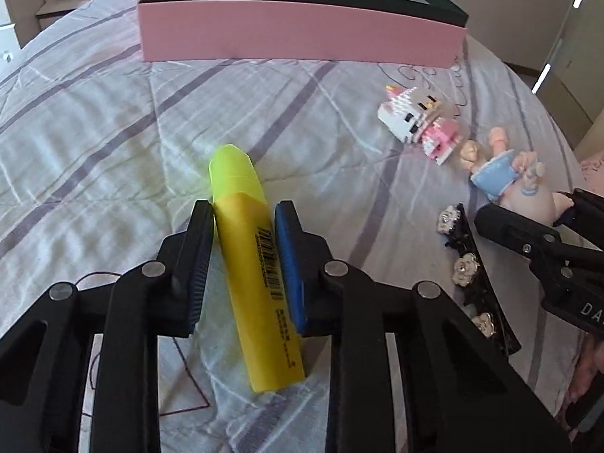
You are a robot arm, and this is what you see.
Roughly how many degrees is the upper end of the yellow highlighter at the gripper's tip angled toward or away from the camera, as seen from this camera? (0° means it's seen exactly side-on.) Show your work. Ends: upper (228, 144); lower (278, 389)
Axis, lower to upper (right, down, forward): (-0.27, -0.92, 0.30)
Result: Away from the camera by 14°.
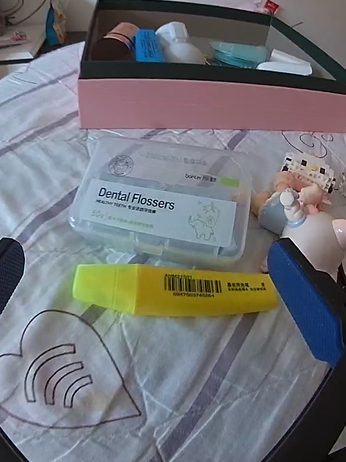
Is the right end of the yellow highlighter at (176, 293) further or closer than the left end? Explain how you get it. Ends: right (279, 294); left (72, 281)
Axis, left to right (right, down, forward): (0.98, 0.10, 0.18)
Result: Further.
